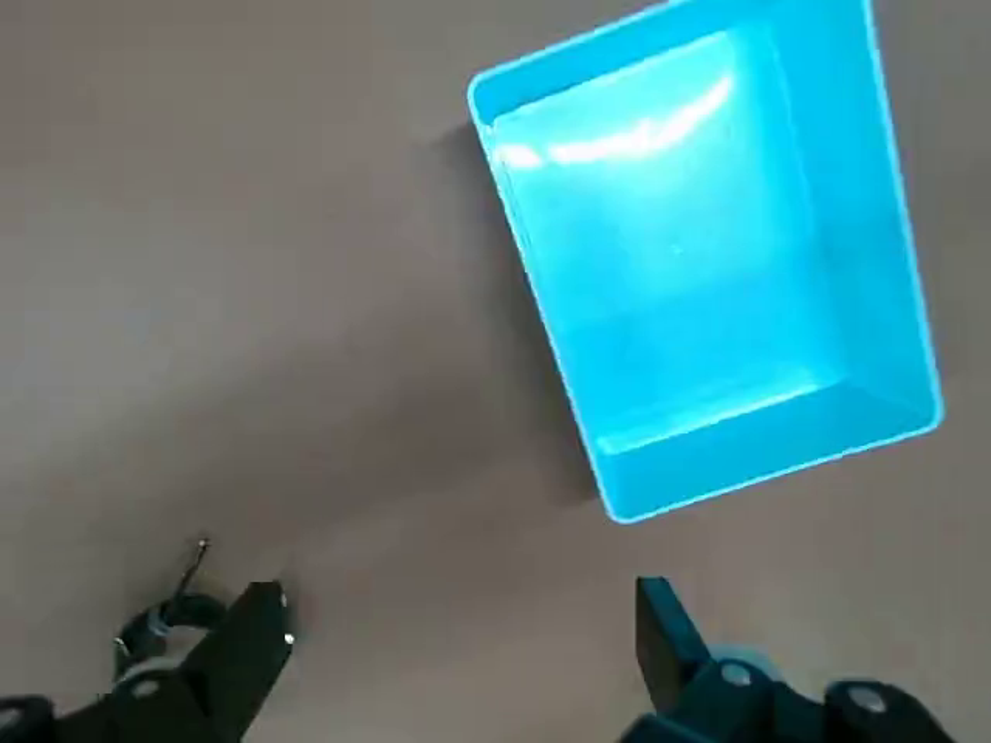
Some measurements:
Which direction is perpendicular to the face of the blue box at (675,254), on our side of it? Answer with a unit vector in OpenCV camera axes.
x=-0.03, y=0.25, z=-0.97
